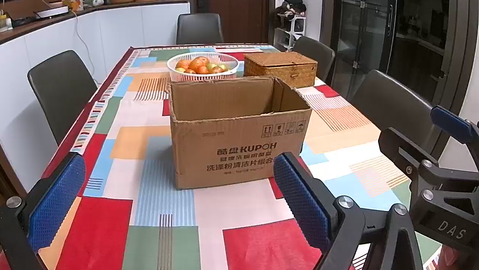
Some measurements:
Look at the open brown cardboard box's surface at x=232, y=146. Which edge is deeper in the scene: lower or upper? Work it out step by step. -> Normal (right, down, forward): [0.28, 0.59, -0.76]
Result: The lower edge
